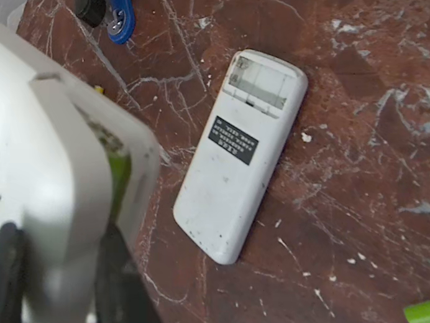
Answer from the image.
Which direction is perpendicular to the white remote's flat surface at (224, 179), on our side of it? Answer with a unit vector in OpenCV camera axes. [-0.60, -0.13, -0.79]
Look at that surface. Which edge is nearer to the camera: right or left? The right edge.
